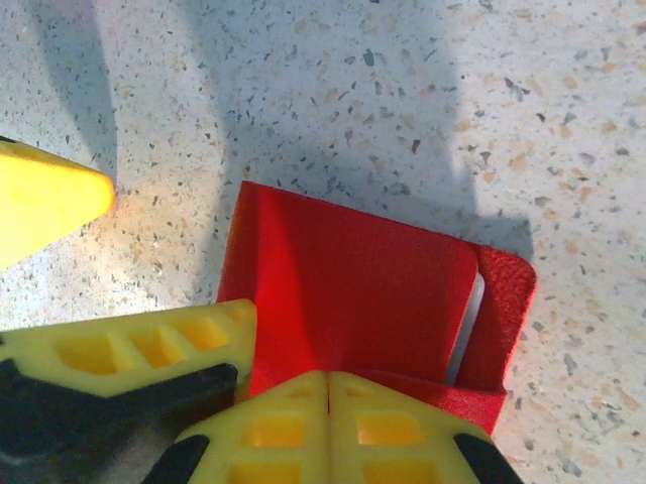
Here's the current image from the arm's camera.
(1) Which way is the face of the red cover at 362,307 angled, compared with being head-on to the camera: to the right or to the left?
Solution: to the left
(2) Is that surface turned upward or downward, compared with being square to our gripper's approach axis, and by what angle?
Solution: upward by 29°
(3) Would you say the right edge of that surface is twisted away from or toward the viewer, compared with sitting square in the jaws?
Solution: toward the viewer
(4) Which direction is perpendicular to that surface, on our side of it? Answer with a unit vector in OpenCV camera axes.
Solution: [-0.41, -0.05, -0.91]
